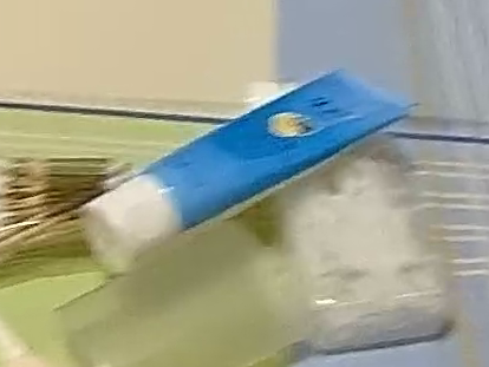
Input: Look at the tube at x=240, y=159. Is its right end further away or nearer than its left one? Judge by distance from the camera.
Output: further away
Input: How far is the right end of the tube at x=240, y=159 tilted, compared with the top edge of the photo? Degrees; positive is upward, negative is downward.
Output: 28
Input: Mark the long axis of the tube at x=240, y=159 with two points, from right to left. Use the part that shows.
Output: x=395, y=77 and x=87, y=243
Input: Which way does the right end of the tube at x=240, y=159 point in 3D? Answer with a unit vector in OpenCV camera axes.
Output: x=0.69, y=-0.39, z=0.61
